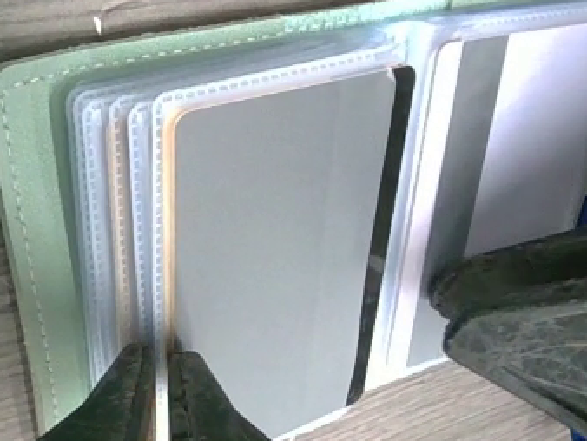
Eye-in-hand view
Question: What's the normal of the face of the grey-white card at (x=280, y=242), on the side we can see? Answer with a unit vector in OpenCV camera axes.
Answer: [0.59, 0.38, -0.71]

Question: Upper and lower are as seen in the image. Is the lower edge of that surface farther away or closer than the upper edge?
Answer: Farther away.

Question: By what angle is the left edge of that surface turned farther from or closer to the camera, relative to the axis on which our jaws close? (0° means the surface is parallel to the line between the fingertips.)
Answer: Closer by 28 deg.

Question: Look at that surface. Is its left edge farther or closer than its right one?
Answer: Closer.

